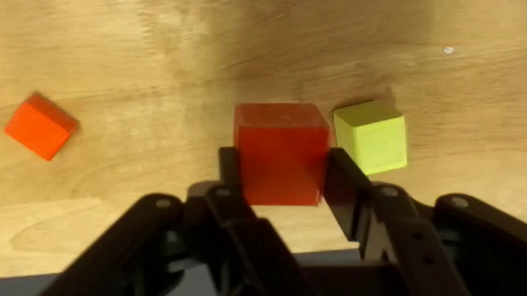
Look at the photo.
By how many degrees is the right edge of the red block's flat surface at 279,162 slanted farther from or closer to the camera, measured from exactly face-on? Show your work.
Normal (right, down, forward): x=0.06, y=0.41, z=-0.91
Result: 6° farther from the camera
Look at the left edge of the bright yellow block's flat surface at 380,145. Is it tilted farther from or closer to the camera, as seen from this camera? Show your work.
Normal (right, down, forward): x=0.07, y=0.45, z=-0.89
Result: Closer to the camera
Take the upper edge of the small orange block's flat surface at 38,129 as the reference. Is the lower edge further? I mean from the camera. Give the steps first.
Normal (right, down, forward): x=0.11, y=0.42, z=-0.90
Result: Yes
